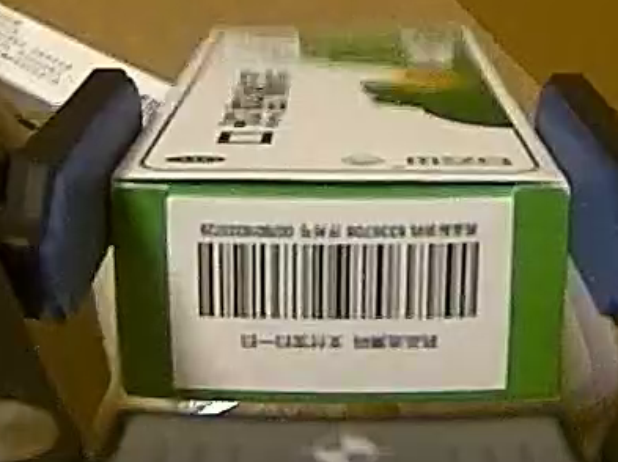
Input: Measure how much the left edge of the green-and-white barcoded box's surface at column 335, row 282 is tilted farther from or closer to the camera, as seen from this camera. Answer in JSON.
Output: {"direction": "closer", "degrees": 2}
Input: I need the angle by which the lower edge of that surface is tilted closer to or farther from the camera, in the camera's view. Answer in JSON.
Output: {"direction": "farther", "degrees": 12}
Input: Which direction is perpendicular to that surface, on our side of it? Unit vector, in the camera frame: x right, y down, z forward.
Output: (0.00, 0.17, -0.99)
